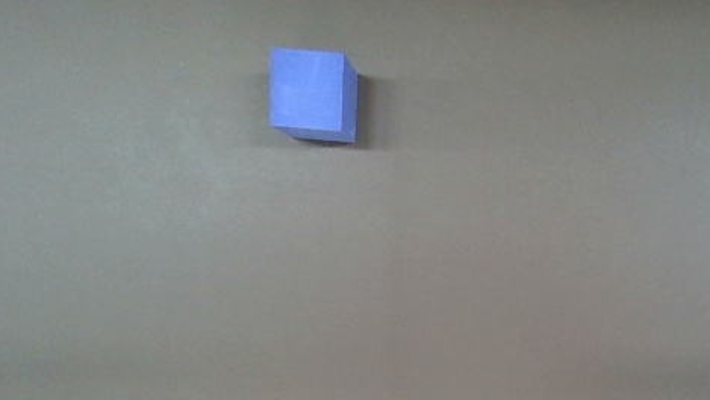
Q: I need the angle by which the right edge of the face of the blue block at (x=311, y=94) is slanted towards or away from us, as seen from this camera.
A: towards us by 13 degrees
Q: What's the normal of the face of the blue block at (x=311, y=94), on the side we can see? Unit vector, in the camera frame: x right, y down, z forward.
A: x=-0.17, y=-0.06, z=-0.98
